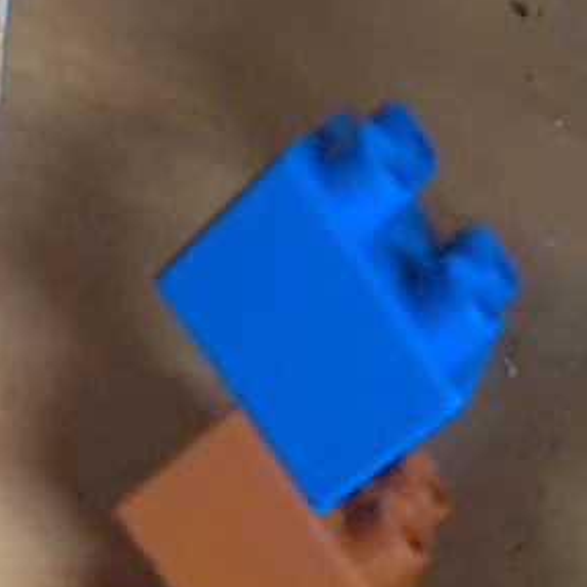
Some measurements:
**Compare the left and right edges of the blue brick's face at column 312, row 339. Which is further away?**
Left.

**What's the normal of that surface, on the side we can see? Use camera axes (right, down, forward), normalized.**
x=-0.24, y=0.17, z=-0.96

